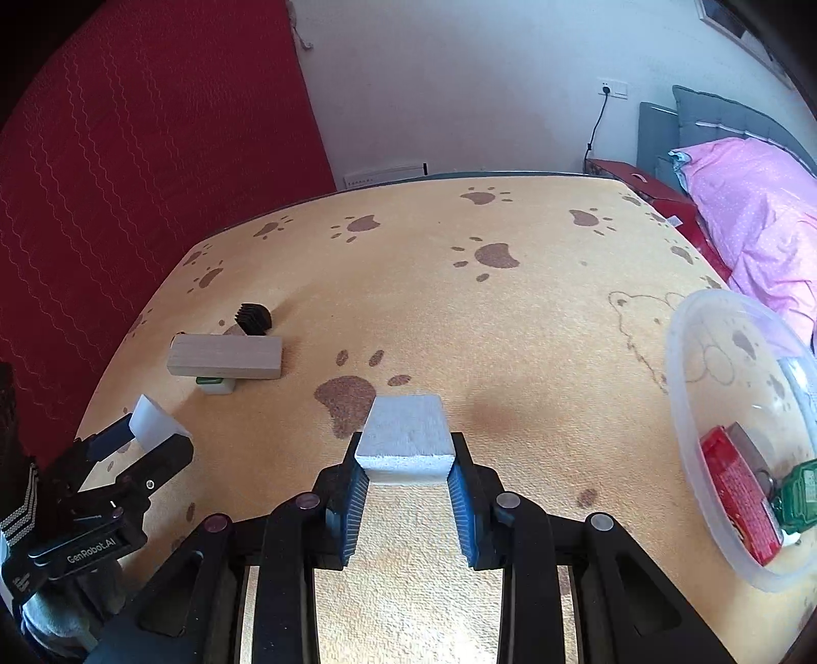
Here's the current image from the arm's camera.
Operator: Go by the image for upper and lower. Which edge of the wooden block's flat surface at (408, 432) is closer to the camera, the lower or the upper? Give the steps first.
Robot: Normal (right, down, forward): [-0.04, -0.97, -0.24]
Result: The lower edge.
